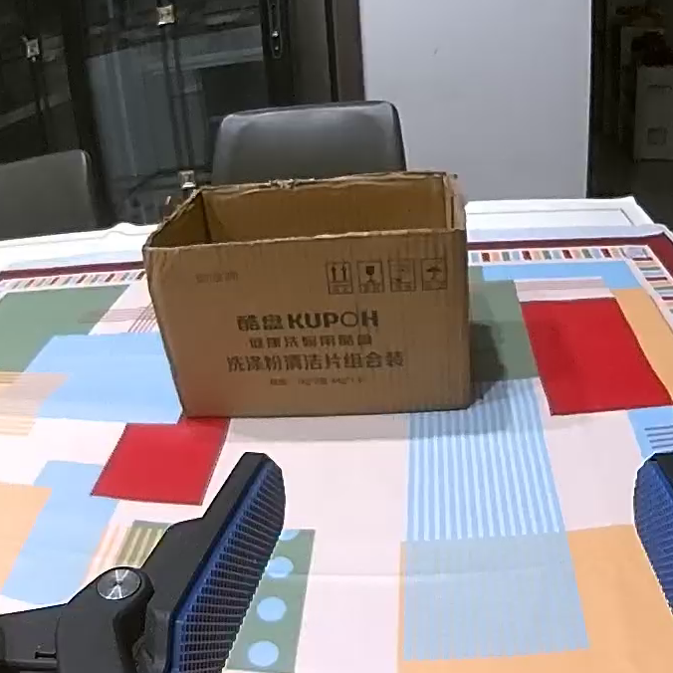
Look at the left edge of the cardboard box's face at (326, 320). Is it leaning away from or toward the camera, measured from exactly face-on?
Away
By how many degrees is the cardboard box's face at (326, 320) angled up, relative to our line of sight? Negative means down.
-30
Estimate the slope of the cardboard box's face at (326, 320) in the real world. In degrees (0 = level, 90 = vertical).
90°
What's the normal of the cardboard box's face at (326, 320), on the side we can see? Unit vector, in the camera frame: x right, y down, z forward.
(-0.11, 0.52, -0.84)
